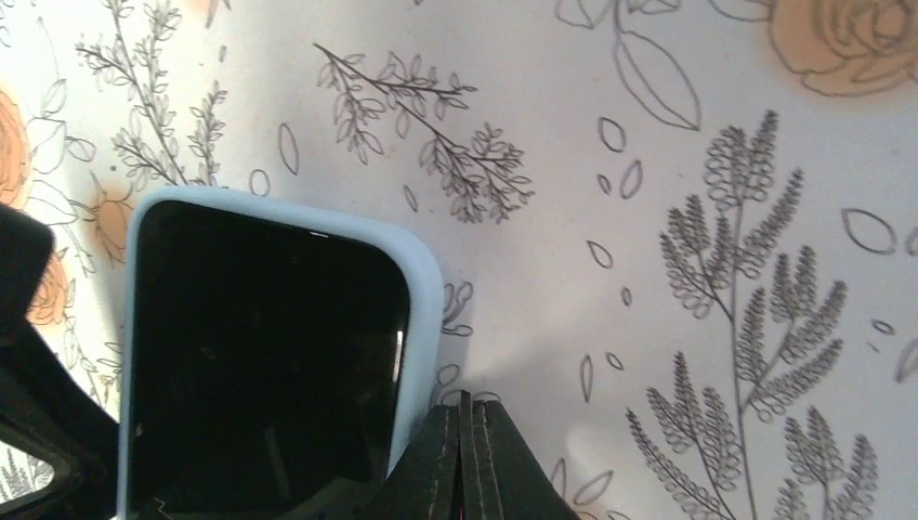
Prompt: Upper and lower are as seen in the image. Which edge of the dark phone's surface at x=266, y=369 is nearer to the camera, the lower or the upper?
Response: The upper edge.

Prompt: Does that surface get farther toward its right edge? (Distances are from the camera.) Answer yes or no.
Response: No.

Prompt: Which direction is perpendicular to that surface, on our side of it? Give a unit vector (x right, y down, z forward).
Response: x=-0.26, y=0.14, z=-0.95

